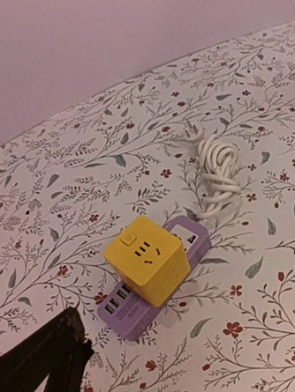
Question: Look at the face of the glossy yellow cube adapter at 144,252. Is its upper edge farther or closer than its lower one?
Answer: farther

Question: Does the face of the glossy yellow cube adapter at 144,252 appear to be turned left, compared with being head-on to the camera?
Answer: yes

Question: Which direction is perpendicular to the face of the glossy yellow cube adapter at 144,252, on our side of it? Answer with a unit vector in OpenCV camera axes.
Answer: (-0.24, -0.64, -0.73)

